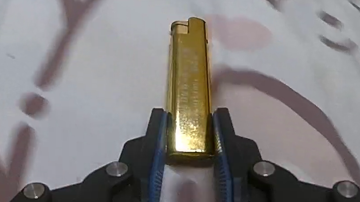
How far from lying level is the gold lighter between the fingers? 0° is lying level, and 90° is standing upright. 2 degrees
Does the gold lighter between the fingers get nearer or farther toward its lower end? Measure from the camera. Nearer
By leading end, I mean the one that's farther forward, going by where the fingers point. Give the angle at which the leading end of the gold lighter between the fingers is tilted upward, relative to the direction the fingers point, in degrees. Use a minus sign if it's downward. 37
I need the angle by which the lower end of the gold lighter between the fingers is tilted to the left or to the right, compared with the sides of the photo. 0 degrees
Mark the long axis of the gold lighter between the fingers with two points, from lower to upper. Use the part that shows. (188,166) and (187,17)
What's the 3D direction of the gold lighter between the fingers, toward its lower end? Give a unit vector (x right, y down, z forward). (-0.01, 0.90, -0.45)
